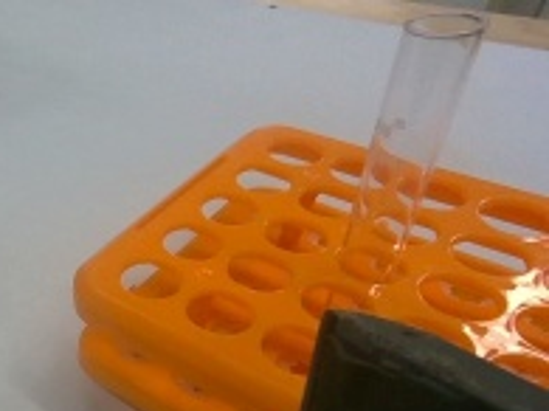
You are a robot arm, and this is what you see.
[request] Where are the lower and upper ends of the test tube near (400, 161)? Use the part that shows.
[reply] (358, 288) and (451, 13)
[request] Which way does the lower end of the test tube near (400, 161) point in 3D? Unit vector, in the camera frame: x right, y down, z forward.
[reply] [-0.10, 0.81, 0.58]
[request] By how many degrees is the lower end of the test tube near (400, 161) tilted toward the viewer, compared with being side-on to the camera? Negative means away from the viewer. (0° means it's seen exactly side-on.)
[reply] -32
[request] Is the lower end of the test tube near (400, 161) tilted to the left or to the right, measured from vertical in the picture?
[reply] Left.
